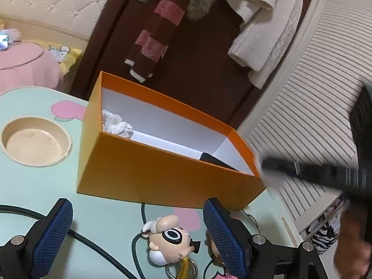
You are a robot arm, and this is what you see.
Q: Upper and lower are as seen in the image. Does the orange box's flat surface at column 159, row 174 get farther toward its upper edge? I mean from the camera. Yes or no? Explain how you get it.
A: Normal (right, down, forward): [0.34, 0.61, -0.72]
Result: No.
